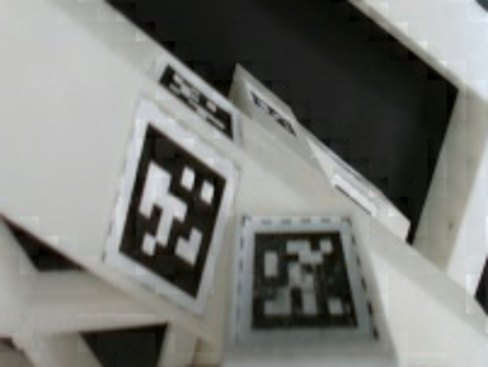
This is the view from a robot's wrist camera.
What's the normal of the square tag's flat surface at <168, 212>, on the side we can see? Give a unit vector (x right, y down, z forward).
[0.07, 0.26, -0.96]

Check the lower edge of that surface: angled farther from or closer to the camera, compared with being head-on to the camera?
farther

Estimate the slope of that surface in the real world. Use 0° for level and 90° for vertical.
3°

